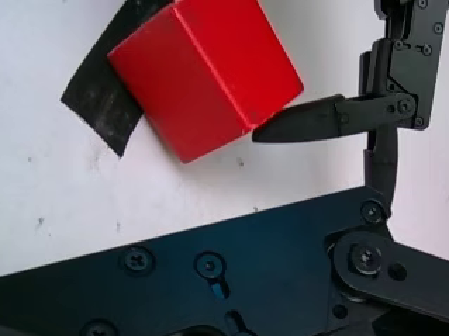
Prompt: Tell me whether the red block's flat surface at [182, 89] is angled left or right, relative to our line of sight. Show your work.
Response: Normal (right, down, forward): [-0.49, 0.52, -0.70]
Result: Left

